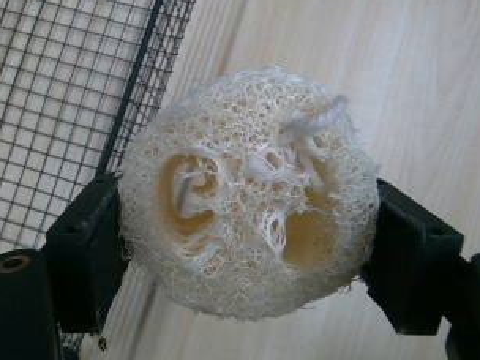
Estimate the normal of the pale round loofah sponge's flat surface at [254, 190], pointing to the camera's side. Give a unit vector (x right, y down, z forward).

[0.08, 0.06, -1.00]

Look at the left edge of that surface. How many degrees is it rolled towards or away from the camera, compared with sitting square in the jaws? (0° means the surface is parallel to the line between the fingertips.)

1 degree away from the camera.

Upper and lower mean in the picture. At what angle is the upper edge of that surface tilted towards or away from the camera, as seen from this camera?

5 degrees towards the camera.

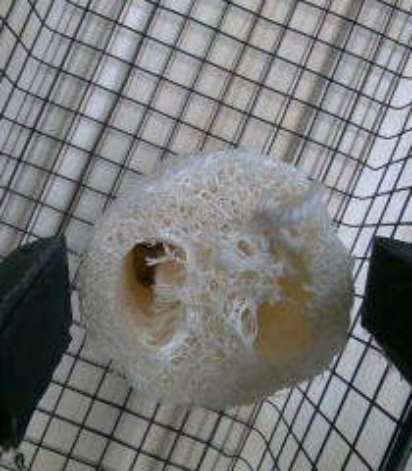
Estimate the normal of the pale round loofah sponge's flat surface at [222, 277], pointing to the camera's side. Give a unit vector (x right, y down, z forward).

[-0.03, 0.26, -0.96]

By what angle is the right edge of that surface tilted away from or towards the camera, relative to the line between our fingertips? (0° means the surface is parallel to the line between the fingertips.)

5 degrees towards the camera.

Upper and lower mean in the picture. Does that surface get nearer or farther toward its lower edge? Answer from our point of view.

Farther.

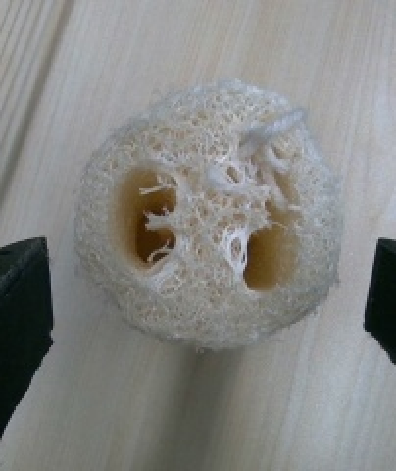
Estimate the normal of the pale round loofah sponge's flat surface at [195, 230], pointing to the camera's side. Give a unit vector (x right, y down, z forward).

[-0.11, 0.09, -0.99]

